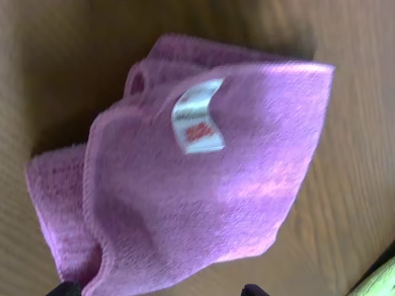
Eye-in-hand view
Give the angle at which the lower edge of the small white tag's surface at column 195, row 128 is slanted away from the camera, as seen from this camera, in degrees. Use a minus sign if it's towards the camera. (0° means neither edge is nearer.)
19
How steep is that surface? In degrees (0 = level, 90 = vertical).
2°
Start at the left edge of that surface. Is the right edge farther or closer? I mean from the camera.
Farther
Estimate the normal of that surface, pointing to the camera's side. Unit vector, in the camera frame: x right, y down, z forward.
(0.57, 0.32, -0.76)
